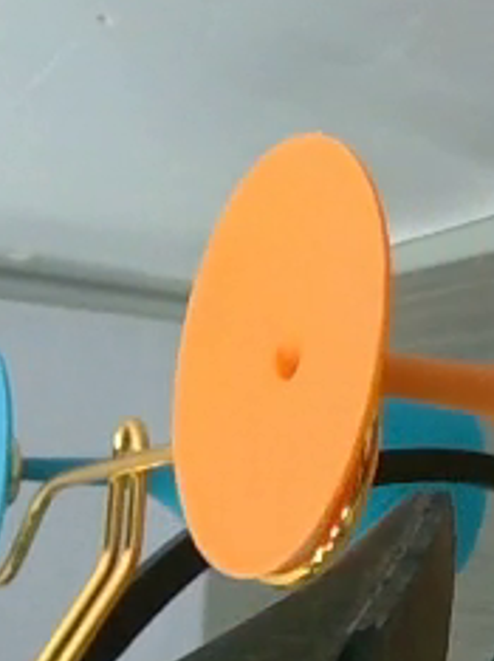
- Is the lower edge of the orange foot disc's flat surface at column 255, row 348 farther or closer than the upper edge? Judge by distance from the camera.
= Closer
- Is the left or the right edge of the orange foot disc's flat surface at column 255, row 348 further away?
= Left
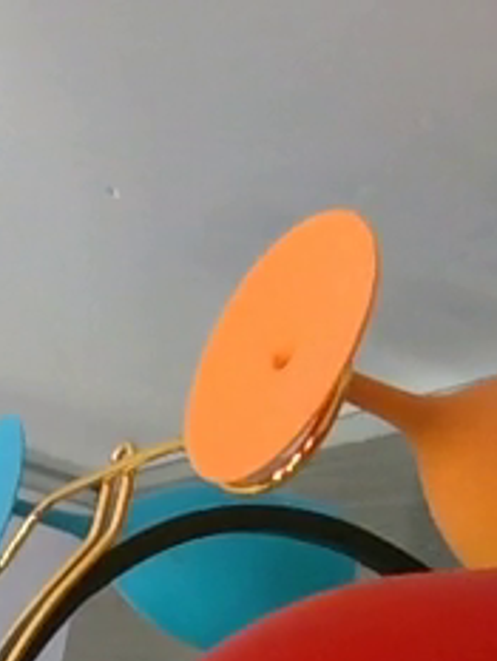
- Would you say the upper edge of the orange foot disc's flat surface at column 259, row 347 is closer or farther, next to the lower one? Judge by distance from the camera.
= Farther
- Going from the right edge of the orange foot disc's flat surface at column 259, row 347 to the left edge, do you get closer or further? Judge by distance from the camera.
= Further
